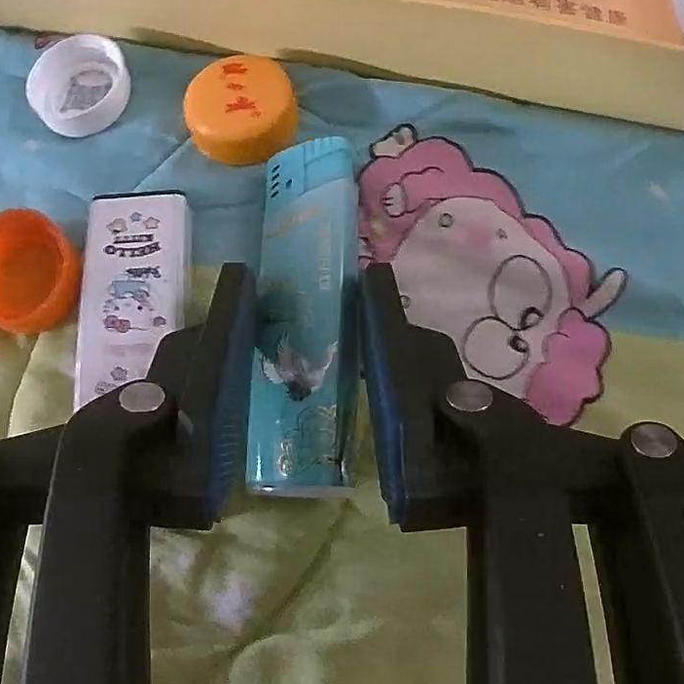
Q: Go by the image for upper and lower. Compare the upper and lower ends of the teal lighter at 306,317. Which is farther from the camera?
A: Upper
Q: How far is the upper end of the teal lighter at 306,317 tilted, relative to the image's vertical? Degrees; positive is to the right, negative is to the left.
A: 3
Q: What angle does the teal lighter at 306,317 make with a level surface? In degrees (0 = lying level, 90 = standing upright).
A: 2°
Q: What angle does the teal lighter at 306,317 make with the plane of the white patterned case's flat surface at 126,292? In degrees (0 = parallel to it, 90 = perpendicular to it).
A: 2°
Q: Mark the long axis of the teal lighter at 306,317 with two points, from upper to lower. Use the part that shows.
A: 315,135 and 298,498
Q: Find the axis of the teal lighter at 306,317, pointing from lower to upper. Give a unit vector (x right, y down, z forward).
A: (0.02, -0.97, 0.24)
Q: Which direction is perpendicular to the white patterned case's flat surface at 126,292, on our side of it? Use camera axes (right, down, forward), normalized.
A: (-0.01, -0.28, -0.96)
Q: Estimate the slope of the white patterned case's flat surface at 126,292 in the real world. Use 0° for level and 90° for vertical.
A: 2°
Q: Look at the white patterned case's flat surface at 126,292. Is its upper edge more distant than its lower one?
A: Yes
